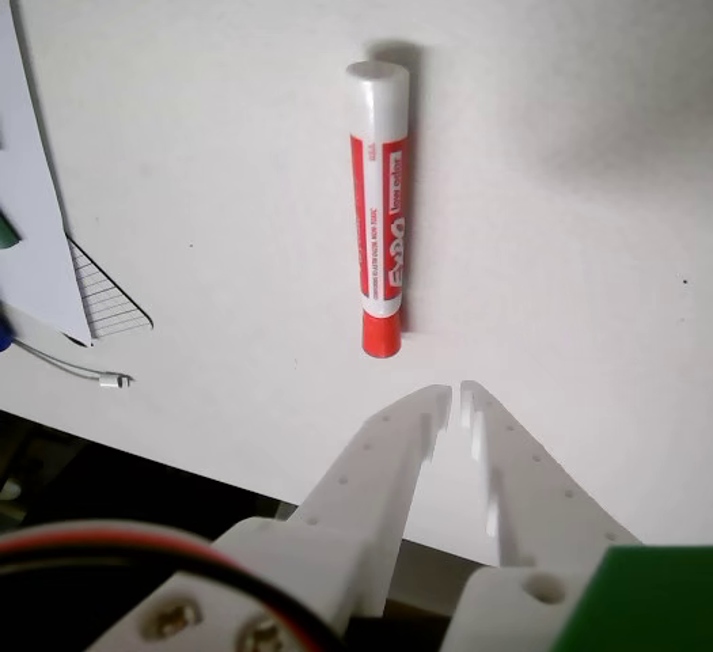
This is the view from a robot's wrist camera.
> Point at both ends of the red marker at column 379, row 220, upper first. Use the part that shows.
column 377, row 60 and column 381, row 358
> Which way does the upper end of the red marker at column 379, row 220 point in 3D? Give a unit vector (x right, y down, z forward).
(-0.05, -0.70, -0.71)
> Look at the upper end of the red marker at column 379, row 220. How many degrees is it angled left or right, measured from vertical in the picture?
left by 1 degree
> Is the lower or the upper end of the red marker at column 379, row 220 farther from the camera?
the lower end
